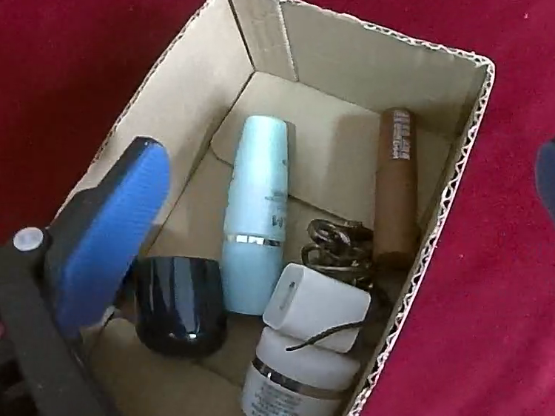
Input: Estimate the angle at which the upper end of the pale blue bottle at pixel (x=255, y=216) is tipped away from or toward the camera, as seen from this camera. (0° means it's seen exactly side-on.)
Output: away by 8 degrees
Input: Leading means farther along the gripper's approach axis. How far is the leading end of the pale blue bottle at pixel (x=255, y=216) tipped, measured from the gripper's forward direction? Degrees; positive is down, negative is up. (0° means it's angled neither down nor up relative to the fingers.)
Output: -41
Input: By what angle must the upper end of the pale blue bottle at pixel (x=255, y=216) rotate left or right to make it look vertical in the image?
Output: turn it left by 6 degrees
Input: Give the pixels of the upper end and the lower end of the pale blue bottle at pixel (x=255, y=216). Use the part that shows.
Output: (x=267, y=116) and (x=246, y=314)
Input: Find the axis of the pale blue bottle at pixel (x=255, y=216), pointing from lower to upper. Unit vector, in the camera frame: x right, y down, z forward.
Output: x=0.11, y=-0.98, z=0.15
